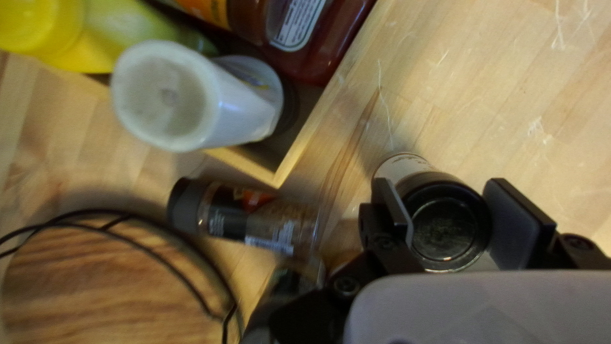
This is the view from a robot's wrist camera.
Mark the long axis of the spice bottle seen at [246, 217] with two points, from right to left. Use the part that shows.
[319, 235] and [169, 197]
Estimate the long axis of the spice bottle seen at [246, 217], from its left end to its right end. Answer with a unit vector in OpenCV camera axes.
(0.97, 0.23, -0.09)
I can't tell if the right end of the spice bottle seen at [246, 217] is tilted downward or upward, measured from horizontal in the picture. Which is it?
downward
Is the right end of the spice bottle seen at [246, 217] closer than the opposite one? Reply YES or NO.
YES
